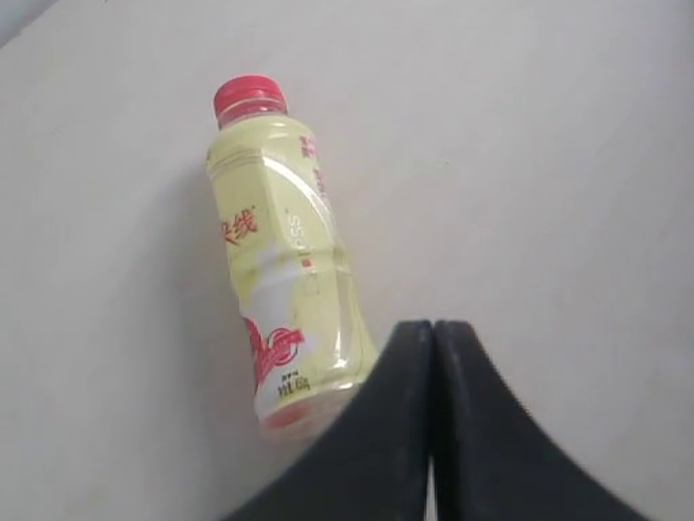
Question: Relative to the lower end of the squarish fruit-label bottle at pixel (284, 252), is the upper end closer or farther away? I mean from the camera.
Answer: Farther away

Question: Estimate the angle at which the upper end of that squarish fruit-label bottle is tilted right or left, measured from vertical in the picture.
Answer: 14 degrees left

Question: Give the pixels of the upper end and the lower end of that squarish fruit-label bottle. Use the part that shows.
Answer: (240, 76) and (326, 431)

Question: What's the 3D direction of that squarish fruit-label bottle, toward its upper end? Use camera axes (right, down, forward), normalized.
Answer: x=-0.26, y=-0.91, z=0.33

